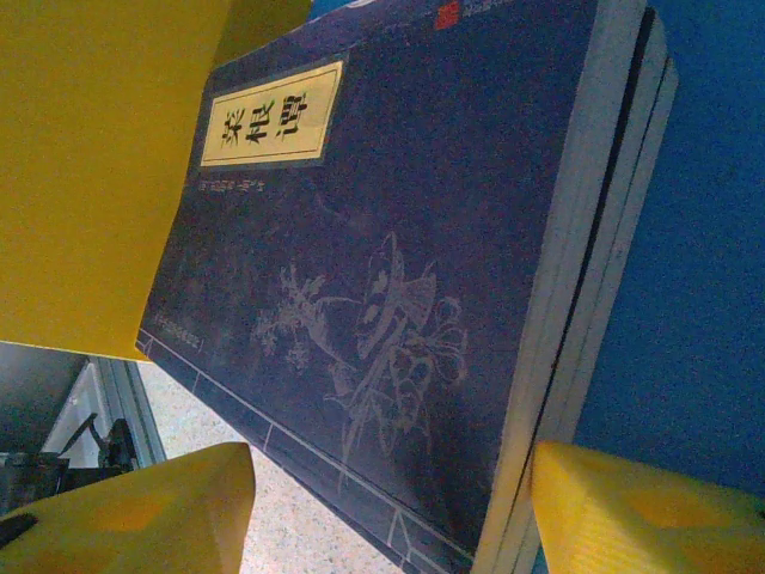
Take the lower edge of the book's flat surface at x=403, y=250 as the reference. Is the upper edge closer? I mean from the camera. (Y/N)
N

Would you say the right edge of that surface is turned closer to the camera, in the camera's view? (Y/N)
Y

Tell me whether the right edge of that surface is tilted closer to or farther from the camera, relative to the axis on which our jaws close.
Closer.

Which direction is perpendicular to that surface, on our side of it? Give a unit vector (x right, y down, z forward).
x=-0.69, y=-0.15, z=-0.70

